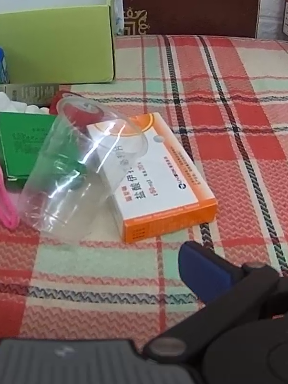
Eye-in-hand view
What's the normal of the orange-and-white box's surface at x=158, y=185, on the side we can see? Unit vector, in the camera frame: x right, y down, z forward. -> x=0.04, y=-0.70, z=-0.72
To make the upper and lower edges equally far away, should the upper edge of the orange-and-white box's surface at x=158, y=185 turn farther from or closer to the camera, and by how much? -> Turn it closer to the camera by 45 degrees
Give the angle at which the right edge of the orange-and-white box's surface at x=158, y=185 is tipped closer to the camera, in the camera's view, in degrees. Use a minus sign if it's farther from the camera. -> -5
